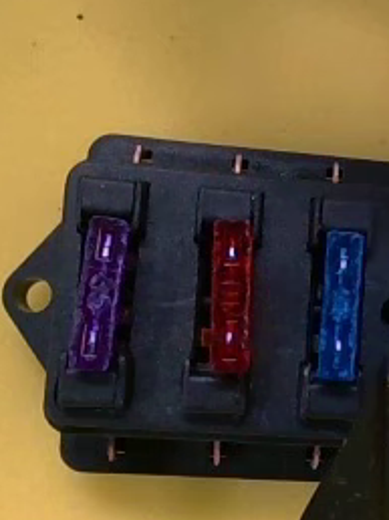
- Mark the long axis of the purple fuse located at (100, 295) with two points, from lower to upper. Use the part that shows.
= (88, 373) and (111, 218)
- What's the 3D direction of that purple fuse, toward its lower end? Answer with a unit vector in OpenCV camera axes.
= x=-0.13, y=0.98, z=-0.17
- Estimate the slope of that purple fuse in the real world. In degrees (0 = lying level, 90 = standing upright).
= 3°
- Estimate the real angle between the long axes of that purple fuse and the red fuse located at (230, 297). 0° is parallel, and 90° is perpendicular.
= 6°
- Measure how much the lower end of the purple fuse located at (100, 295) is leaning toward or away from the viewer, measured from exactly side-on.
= 6° toward the viewer
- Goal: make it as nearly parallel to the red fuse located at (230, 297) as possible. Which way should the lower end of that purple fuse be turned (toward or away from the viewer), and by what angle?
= turn it 4° away from the viewer
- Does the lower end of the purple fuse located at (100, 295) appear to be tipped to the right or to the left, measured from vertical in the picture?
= to the left
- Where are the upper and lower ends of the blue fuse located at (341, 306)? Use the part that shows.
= (346, 231) and (335, 382)
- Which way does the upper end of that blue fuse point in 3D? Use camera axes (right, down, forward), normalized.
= x=0.10, y=-0.99, z=0.14
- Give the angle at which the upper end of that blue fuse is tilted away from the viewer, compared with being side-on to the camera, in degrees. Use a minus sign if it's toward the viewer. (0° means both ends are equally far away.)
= 6
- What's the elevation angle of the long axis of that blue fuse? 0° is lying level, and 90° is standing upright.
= 1°
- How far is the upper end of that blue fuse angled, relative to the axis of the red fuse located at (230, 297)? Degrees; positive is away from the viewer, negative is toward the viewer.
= 4
